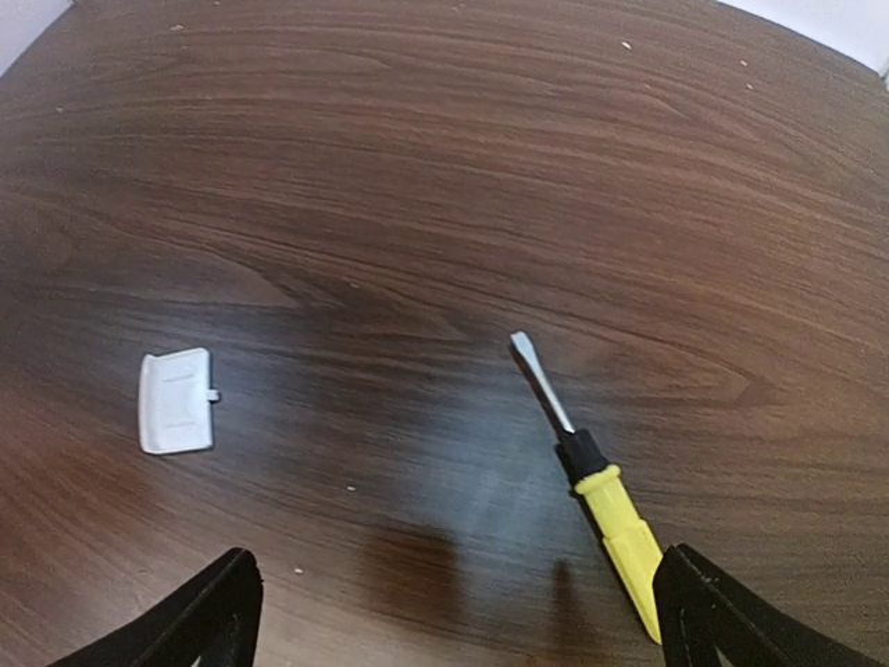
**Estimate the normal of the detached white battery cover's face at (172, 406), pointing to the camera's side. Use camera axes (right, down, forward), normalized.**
(-0.01, -0.38, -0.93)

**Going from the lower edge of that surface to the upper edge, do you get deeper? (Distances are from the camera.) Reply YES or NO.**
YES

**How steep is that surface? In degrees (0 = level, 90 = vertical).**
1 degree

